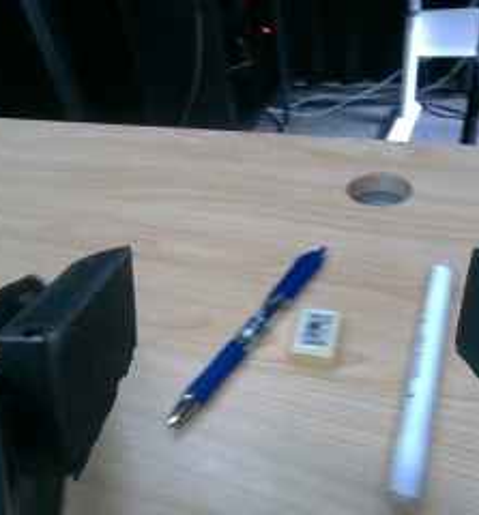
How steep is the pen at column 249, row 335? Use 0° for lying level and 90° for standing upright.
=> 0 degrees
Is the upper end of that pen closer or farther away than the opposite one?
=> farther away
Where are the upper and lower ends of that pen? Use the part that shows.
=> column 323, row 247 and column 170, row 427
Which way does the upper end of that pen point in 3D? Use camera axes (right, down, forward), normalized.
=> [0.58, -0.57, 0.58]
